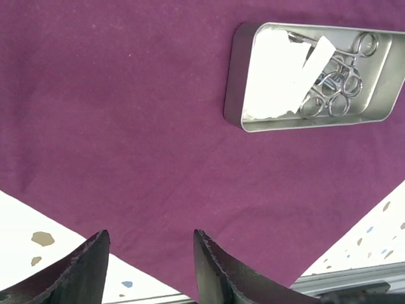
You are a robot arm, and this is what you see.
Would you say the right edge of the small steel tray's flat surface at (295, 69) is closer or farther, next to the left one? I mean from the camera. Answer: farther
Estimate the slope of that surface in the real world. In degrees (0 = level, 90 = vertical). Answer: 3 degrees
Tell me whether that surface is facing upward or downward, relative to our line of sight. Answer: down
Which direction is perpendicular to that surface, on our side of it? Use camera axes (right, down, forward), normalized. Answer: (0.50, 0.35, -0.79)
